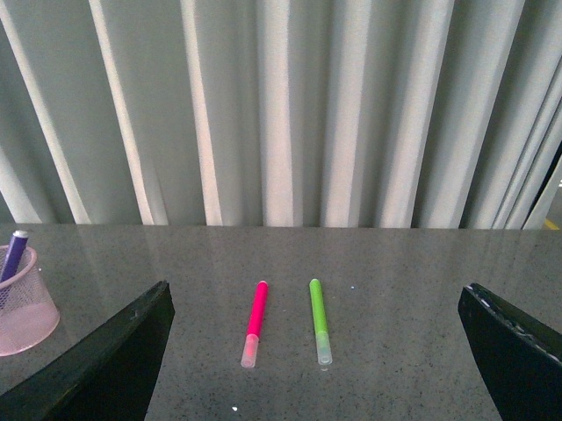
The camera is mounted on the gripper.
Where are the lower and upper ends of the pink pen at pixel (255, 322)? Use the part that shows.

(246, 367) and (263, 281)

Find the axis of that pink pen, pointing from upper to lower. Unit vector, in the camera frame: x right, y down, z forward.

[-0.09, 0.49, -0.87]

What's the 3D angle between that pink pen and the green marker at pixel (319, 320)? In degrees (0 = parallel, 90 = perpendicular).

5 degrees.

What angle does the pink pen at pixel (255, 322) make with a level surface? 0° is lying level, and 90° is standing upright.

2 degrees.

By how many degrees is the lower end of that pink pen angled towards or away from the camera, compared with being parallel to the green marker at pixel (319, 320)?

Away by 2 degrees.

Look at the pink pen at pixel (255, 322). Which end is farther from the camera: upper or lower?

Upper.

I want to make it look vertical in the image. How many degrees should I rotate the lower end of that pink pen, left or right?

Turn it right by 11 degrees.

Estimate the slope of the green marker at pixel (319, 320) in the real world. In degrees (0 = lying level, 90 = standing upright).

1 degree.

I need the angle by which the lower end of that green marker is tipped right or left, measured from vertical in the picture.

Right by 8 degrees.

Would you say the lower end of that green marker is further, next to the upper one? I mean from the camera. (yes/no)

No.

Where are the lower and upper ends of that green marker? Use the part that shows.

(325, 364) and (314, 279)

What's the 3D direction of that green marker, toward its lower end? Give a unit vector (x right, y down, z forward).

[0.01, 0.48, -0.88]

